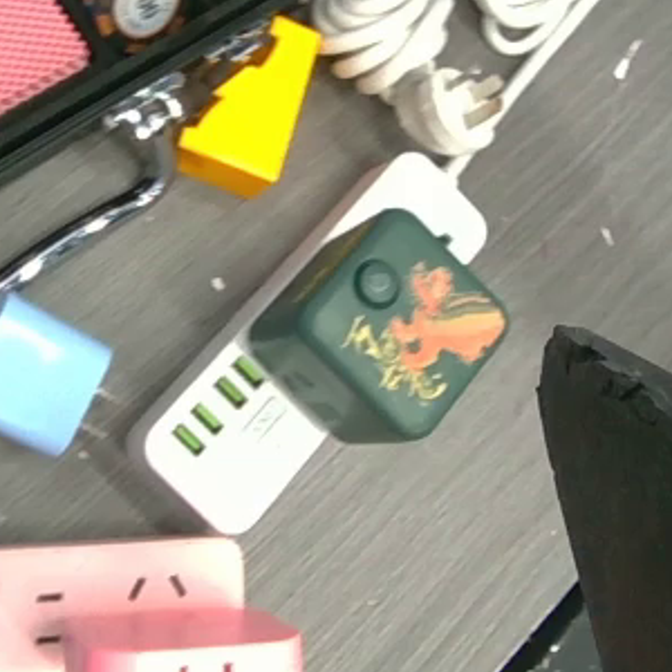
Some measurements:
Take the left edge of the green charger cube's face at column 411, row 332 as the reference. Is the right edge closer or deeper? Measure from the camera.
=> deeper
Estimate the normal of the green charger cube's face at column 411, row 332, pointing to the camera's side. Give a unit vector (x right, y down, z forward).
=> [0.35, -0.11, -0.93]
